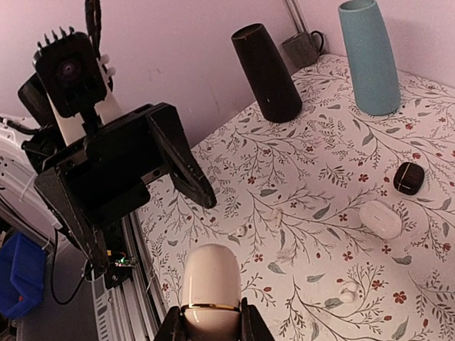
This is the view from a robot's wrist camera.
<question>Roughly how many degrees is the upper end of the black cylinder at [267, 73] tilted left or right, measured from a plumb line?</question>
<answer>0°</answer>
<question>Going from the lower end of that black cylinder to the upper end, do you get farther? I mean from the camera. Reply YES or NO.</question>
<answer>NO</answer>
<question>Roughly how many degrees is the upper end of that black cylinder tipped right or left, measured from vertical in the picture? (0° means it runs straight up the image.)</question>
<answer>25° left</answer>
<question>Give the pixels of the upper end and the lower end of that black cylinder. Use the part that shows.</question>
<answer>[244, 27] and [287, 121]</answer>
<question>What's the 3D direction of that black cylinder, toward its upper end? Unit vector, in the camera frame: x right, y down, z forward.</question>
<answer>[-0.44, -0.67, -0.60]</answer>
